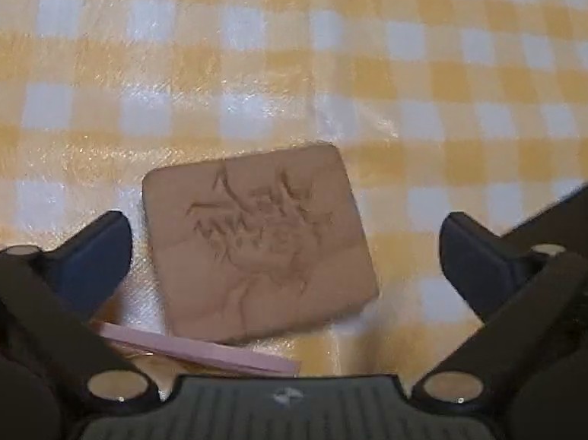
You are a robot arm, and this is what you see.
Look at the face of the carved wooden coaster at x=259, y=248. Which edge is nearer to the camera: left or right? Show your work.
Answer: Normal (right, down, forward): x=0.35, y=-0.39, z=-0.85
Result: the left edge
